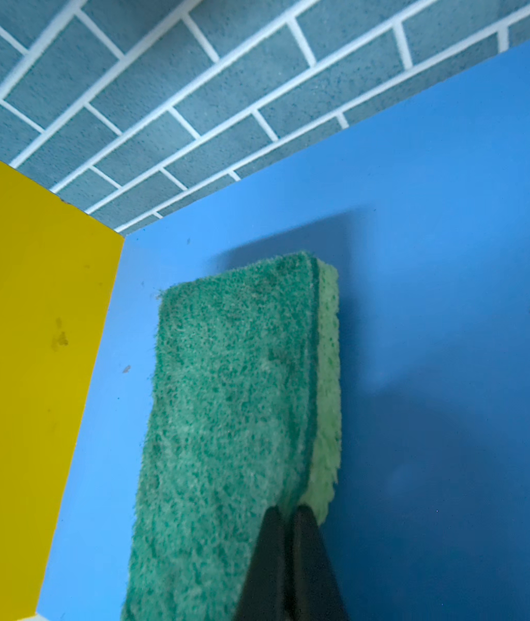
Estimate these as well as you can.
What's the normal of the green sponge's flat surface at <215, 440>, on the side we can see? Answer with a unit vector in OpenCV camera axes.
[-0.58, -0.37, -0.73]
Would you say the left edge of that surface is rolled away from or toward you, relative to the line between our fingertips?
away
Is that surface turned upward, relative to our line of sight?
yes
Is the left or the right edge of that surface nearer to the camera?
the right edge
